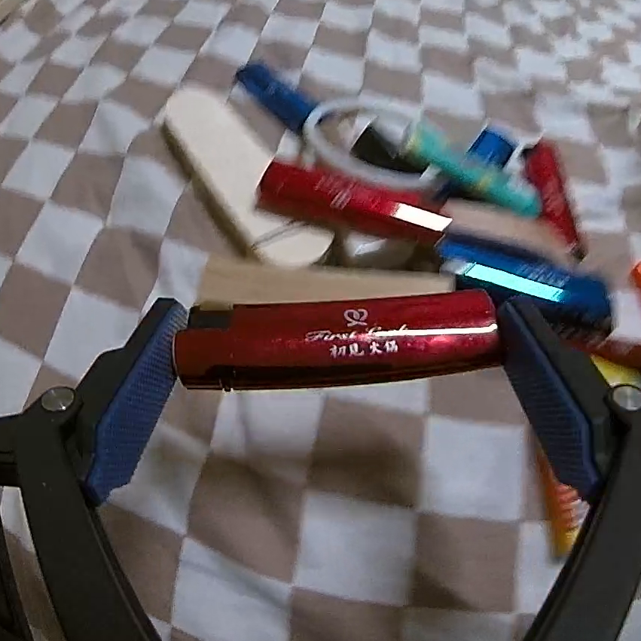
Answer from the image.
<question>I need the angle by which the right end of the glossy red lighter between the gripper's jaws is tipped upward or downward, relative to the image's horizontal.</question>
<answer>Upward by 6°.</answer>
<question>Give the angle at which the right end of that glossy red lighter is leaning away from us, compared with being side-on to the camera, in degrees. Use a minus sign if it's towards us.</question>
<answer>2</answer>
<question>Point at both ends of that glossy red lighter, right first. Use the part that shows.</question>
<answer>column 497, row 321 and column 173, row 356</answer>
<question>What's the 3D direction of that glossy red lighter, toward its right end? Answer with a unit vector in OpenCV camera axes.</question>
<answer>(0.99, -0.10, 0.01)</answer>
